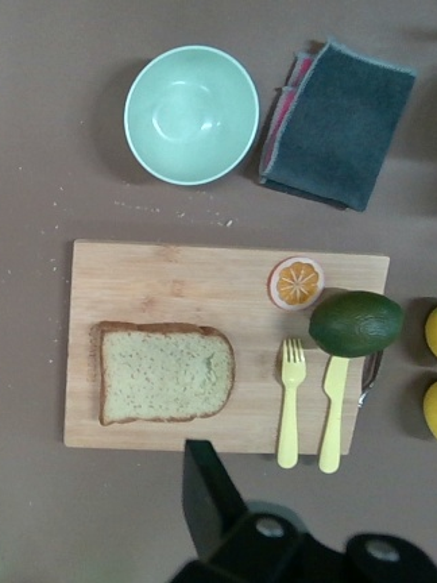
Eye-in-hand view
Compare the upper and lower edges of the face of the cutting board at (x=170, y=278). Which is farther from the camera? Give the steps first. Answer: Normal (right, down, forward): [0.26, 0.31, -0.91]
Result: The lower edge
